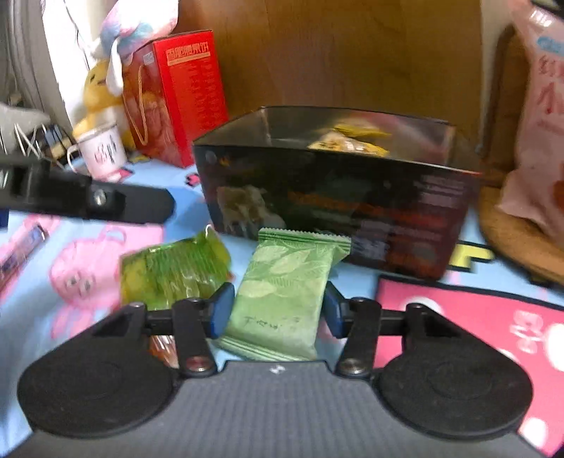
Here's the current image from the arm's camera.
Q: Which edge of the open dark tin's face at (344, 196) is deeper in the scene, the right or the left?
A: The left edge.
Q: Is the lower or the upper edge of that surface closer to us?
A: The upper edge.
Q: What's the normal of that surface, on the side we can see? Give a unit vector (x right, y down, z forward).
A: [-0.43, 0.56, -0.71]
